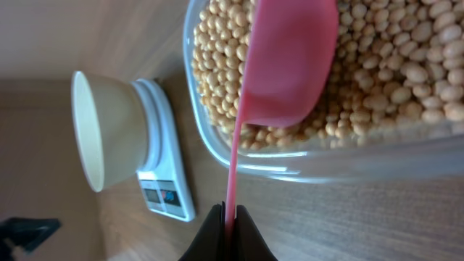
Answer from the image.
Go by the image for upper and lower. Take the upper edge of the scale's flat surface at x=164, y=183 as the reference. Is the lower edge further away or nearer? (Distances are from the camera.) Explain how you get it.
Normal (right, down, forward): x=-0.72, y=0.23, z=-0.65
Result: further away
